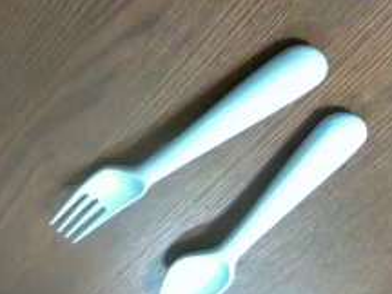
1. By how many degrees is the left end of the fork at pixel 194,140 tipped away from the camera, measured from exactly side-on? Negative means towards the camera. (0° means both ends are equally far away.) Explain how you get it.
Ends: left 54,229; right 324,56
Axis, right to left (right, down, forward): [-0.73, 0.45, 0.51]
Result: 33
